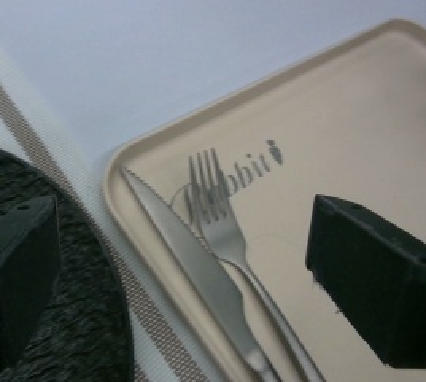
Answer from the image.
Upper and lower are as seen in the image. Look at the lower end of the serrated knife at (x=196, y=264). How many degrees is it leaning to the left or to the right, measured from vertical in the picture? 35° right
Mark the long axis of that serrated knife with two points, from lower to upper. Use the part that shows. (x=276, y=381) and (x=127, y=164)
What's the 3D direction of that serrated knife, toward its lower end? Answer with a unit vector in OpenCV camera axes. [0.59, 0.79, -0.19]
